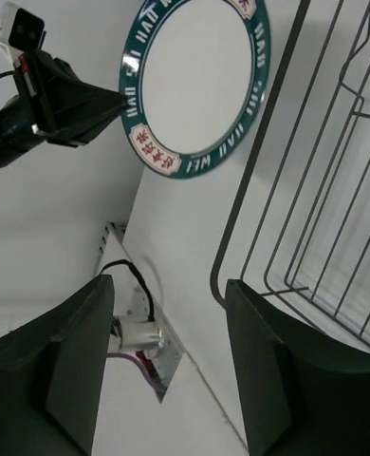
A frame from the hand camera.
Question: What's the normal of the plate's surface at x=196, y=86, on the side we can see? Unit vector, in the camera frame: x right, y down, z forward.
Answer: (-0.62, 0.08, -0.78)

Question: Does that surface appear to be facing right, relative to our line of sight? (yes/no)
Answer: No

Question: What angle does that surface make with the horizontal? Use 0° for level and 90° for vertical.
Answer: 21 degrees

